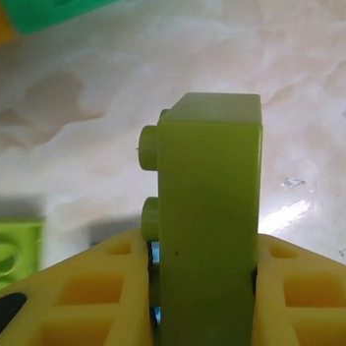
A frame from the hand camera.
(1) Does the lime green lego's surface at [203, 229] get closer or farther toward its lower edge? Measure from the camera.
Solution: Farther.
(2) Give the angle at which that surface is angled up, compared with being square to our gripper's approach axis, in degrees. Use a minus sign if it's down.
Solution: 15
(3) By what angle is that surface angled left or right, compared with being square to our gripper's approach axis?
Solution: 4 deg left.
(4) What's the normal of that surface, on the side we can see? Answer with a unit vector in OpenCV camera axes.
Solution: [-0.13, 0.34, -0.93]
